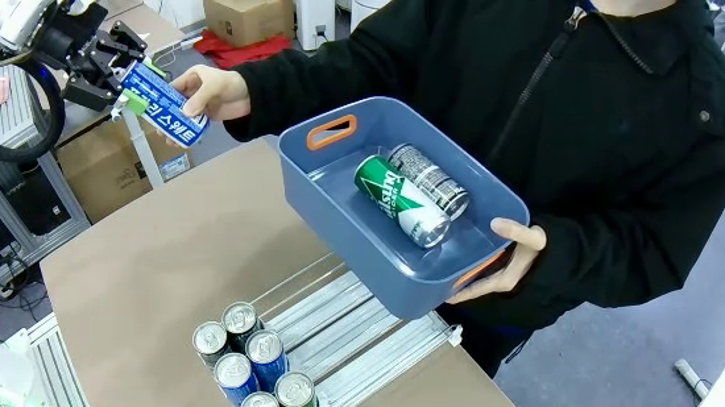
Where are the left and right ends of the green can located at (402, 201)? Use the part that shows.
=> (360, 164) and (442, 239)
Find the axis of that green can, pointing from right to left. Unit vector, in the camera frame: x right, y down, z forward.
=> [-0.64, -0.61, 0.47]
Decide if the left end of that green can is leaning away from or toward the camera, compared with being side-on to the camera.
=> away from the camera
